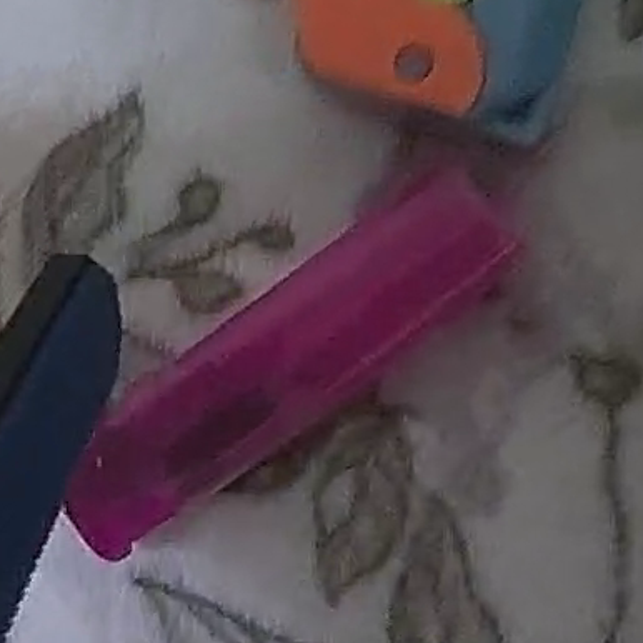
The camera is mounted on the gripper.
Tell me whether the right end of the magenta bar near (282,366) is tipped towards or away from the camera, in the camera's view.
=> towards the camera
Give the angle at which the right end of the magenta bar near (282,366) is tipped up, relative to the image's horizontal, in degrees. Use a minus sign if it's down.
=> 37
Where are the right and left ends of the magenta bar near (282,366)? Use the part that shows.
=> (492,204) and (68,518)
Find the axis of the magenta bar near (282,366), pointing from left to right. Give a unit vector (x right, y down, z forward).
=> x=0.78, y=-0.61, z=-0.13
